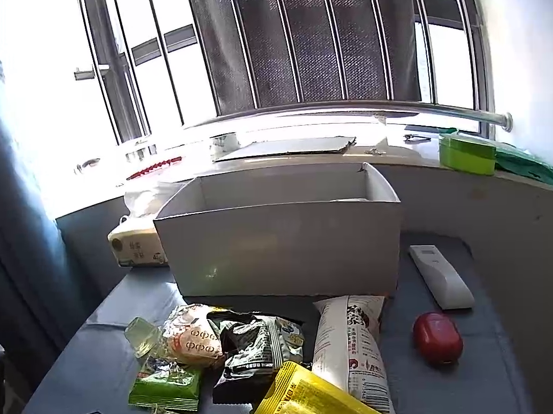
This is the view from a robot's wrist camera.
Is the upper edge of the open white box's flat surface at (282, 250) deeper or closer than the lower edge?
closer
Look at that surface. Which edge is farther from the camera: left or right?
left
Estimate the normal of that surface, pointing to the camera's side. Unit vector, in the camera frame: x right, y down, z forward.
(-0.19, 0.34, -0.92)
